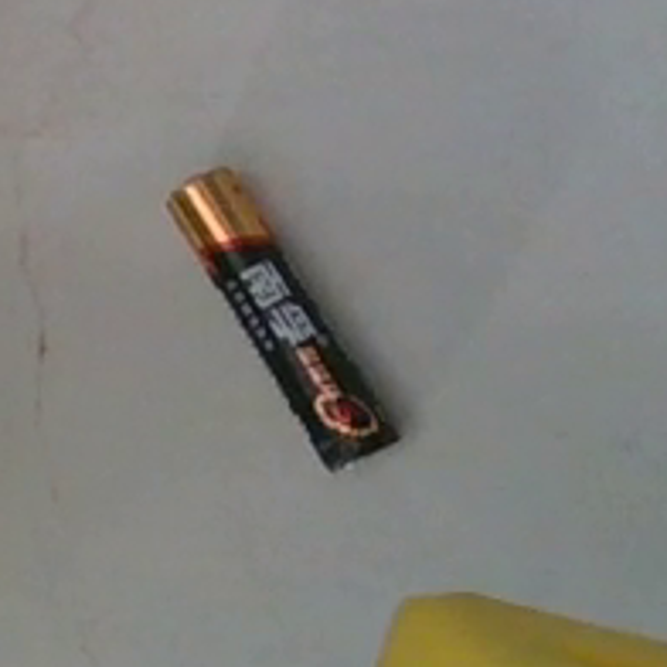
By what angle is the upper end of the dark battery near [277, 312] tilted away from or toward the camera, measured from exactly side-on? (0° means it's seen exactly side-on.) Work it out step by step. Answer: Ends: upper [192, 178]; lower [367, 455]
Axis, lower to upper (right, down, forward): x=-0.50, y=-0.86, z=0.10
Result: Away by 7 degrees
